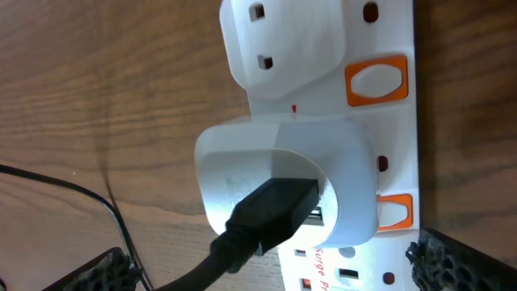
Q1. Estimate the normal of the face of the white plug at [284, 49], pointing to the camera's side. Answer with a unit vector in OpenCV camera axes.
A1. (-0.43, 0.26, -0.86)

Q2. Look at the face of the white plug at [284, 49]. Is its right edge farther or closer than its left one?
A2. closer

